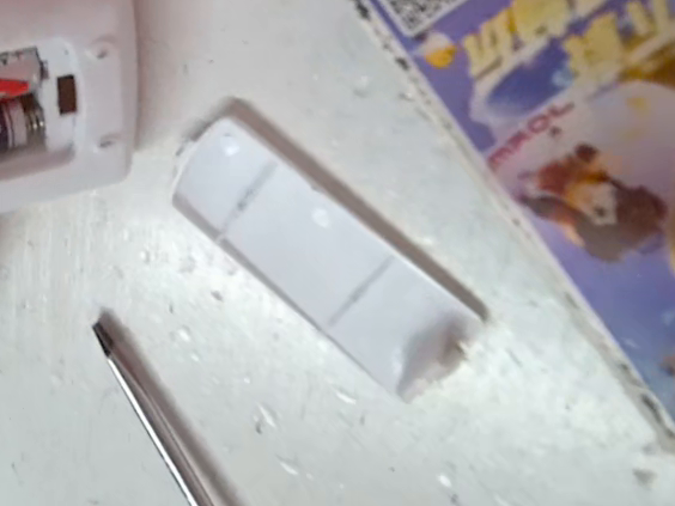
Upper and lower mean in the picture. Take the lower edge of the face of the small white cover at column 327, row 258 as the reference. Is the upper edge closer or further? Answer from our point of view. Closer
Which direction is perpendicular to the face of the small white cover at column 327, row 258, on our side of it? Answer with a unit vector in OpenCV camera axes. (-0.29, 0.41, -0.86)
